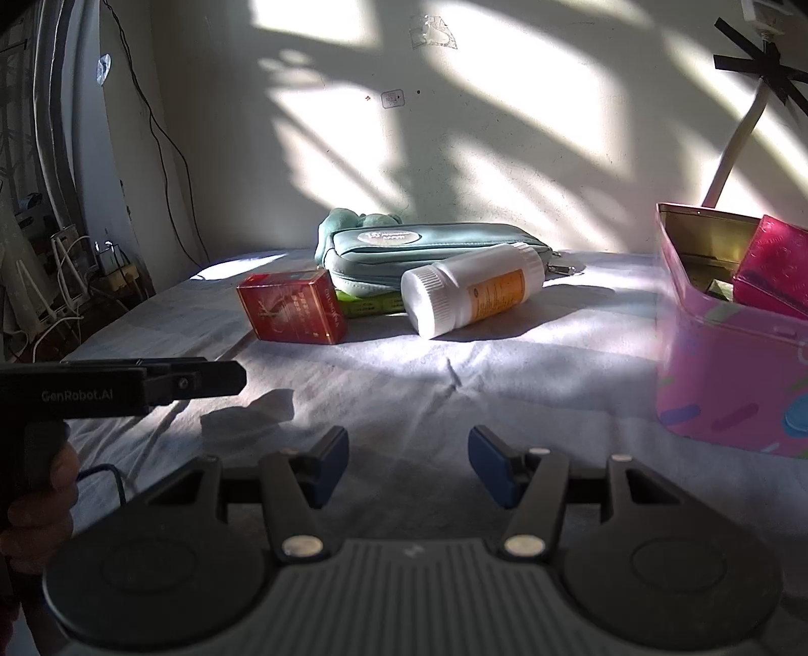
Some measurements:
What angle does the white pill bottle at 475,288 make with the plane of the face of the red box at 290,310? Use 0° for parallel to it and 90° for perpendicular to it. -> 48 degrees.
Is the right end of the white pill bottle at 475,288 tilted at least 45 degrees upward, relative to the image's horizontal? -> No.
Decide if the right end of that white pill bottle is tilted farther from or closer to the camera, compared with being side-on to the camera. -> Farther from the camera.
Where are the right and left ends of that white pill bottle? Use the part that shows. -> 543,263 and 407,314
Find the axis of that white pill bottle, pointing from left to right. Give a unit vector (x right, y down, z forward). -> x=0.89, y=-0.36, z=0.29
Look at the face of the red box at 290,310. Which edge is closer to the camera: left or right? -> The right edge.
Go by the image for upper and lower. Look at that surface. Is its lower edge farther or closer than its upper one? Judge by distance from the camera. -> Farther.
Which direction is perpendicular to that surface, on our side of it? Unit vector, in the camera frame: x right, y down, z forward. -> x=-0.37, y=0.51, z=-0.77
